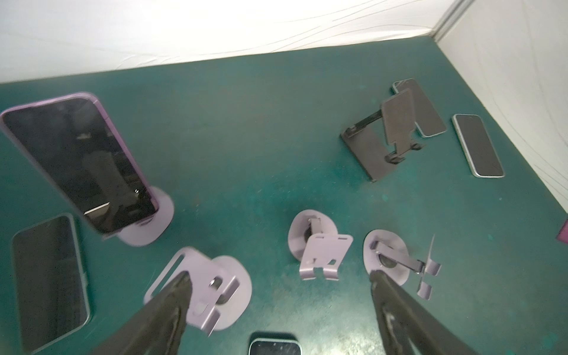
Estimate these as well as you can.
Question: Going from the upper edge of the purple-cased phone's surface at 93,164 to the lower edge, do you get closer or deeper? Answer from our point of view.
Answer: deeper

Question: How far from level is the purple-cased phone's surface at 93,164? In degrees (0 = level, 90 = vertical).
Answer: 53 degrees

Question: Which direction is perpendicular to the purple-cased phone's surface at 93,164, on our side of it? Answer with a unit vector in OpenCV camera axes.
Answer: (0.49, 0.44, -0.75)

